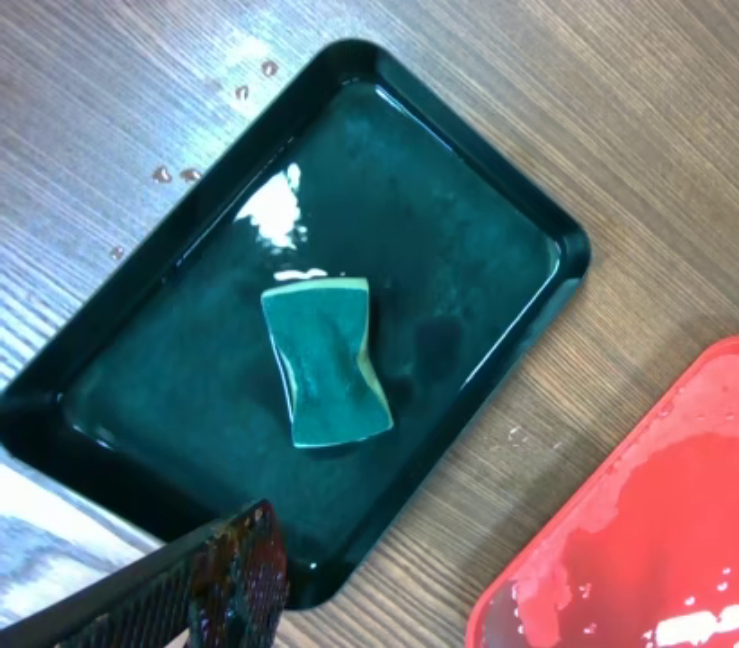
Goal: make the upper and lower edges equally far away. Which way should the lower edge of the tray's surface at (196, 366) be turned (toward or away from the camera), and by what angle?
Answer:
Turn it toward the camera by 6°.
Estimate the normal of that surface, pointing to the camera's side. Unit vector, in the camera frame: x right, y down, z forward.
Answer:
x=-0.05, y=0.03, z=-1.00
